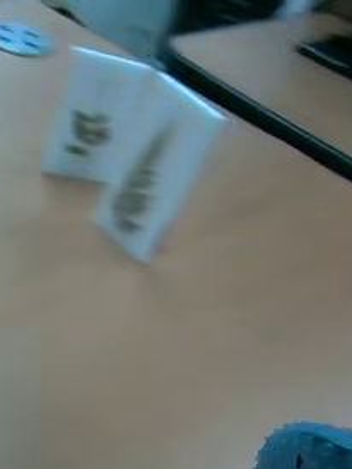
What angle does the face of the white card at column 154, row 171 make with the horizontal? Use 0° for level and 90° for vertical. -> 89 degrees.
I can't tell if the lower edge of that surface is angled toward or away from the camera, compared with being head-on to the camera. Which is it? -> Away.
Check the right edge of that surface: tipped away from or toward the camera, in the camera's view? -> Toward.
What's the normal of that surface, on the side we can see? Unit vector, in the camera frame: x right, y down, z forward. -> (-0.56, 0.24, -0.80)
